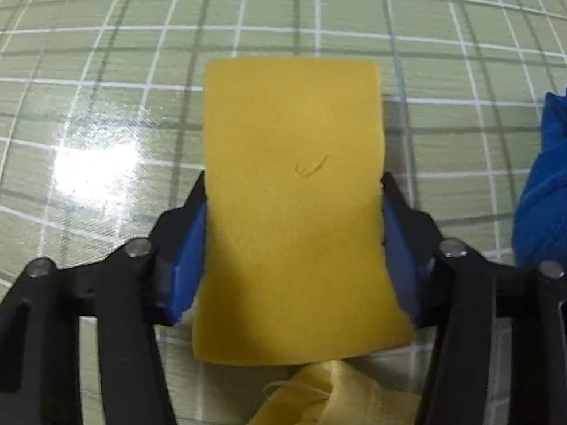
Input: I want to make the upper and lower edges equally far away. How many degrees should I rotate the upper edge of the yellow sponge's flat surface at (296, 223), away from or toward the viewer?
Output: 0 degrees
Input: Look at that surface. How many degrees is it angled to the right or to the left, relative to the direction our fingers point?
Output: 2 degrees right
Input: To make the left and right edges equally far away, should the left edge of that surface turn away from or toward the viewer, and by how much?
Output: turn it 3 degrees away from the viewer
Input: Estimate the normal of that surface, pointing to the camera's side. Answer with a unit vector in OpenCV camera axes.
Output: (0.01, -0.03, -1.00)
